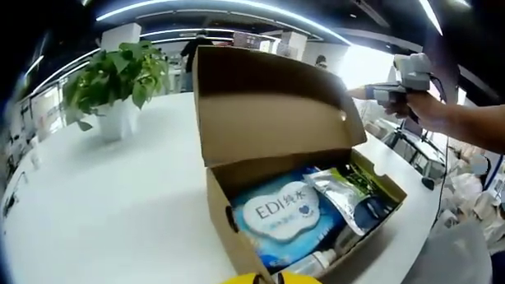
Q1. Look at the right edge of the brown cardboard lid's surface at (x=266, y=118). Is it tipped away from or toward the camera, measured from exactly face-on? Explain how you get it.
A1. Normal (right, down, forward): x=0.42, y=-0.26, z=-0.87
Result: away

